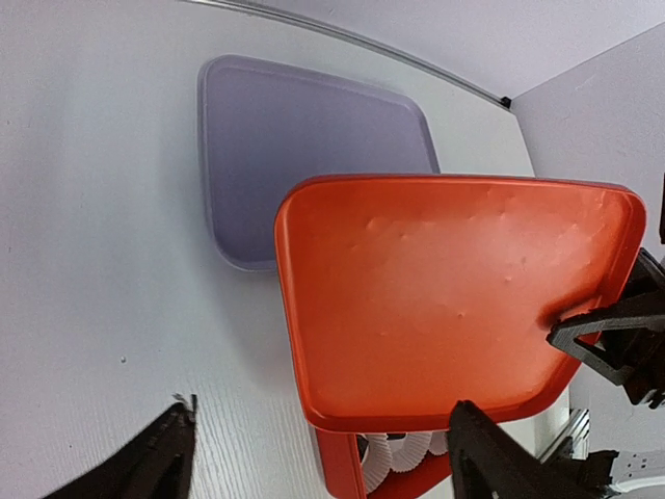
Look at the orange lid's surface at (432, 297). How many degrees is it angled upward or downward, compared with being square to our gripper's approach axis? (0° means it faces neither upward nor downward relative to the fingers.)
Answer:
7 degrees downward
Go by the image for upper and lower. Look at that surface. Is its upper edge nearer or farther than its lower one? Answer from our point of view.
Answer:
nearer
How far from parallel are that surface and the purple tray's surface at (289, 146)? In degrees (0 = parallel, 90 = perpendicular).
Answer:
57 degrees
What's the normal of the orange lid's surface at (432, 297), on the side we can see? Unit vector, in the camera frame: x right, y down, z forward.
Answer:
x=-0.05, y=0.54, z=-0.84
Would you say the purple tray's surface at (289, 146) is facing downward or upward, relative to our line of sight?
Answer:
upward
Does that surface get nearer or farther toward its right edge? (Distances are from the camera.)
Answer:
farther
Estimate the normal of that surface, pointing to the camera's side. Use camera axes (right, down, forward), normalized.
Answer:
x=0.55, y=-0.20, z=-0.81
